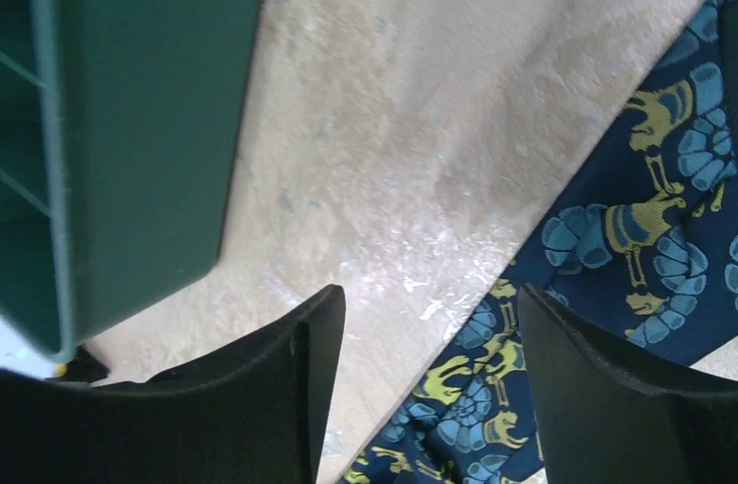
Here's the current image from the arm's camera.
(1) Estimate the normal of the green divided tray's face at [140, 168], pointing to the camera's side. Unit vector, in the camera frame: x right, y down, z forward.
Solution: [0.84, 0.48, -0.23]
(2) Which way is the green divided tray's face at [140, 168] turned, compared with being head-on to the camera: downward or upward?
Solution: Downward
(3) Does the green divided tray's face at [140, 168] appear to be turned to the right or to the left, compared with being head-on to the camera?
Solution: To the right
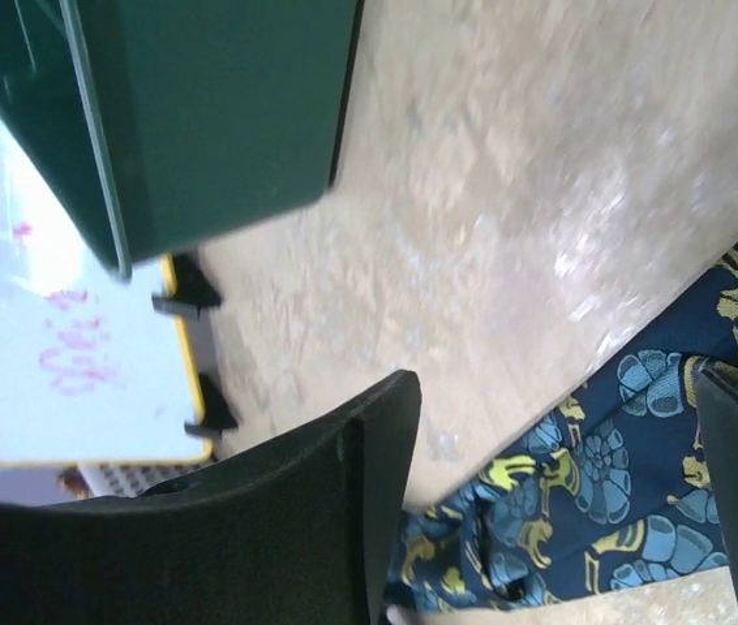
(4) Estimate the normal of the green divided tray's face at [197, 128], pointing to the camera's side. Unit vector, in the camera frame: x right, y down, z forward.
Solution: [0.64, 0.66, -0.39]
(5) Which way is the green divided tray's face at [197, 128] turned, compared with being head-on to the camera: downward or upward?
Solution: Downward
